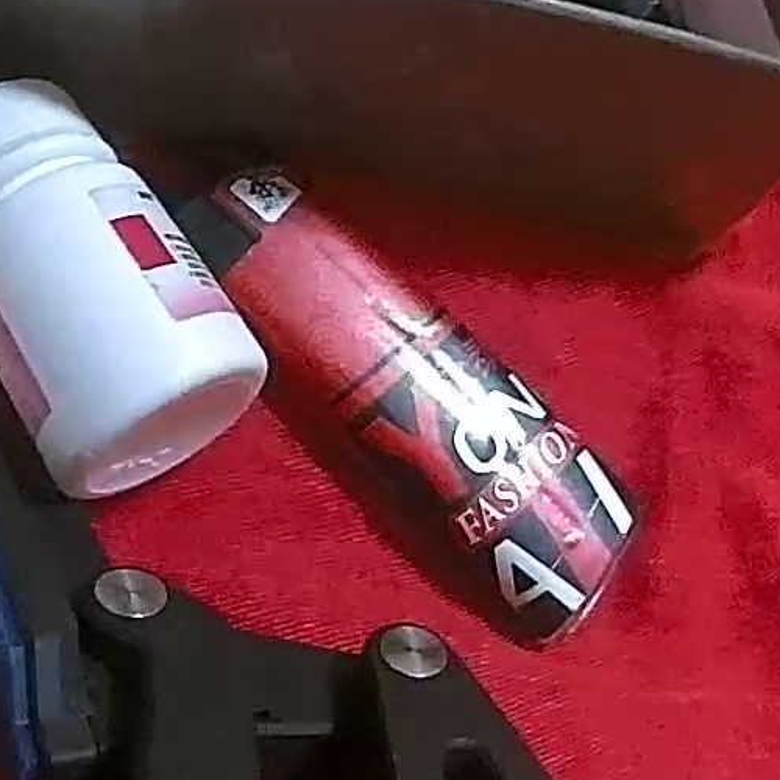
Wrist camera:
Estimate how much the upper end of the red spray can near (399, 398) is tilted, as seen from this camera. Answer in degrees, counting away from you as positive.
-4
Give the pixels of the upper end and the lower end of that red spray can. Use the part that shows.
(197, 183) and (579, 624)
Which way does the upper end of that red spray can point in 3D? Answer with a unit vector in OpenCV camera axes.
[-0.69, -0.72, -0.05]
